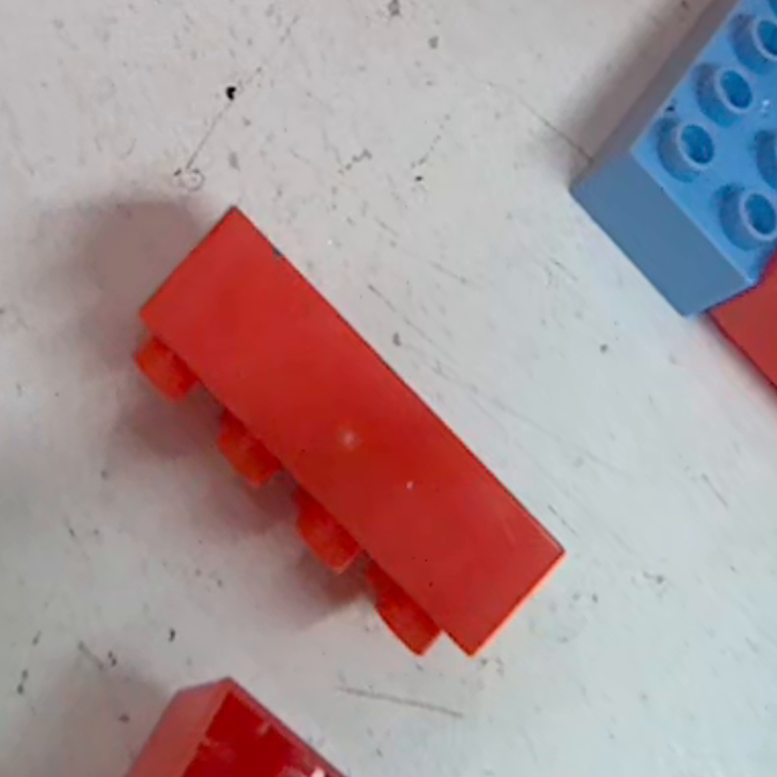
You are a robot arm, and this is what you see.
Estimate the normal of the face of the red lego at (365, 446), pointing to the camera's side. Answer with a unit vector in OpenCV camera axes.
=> (0.17, 0.06, -0.98)
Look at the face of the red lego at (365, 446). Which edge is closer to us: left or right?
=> left
